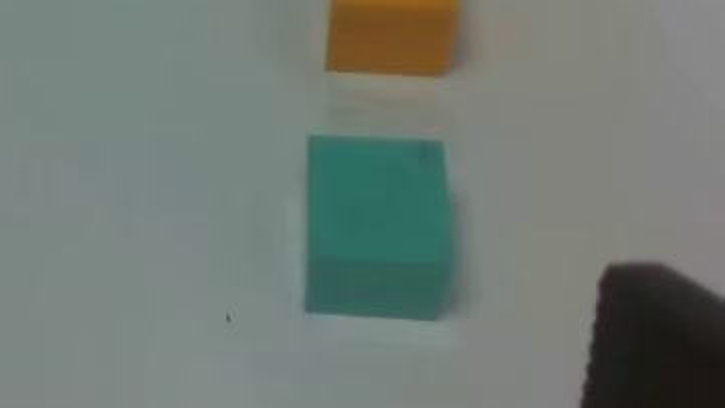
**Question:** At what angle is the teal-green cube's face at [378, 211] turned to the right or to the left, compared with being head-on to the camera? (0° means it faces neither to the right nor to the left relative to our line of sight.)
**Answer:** right by 6 degrees

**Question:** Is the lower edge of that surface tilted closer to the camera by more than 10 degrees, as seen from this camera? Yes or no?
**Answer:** yes

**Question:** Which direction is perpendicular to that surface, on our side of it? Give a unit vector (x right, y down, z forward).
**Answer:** [0.09, -0.45, -0.89]

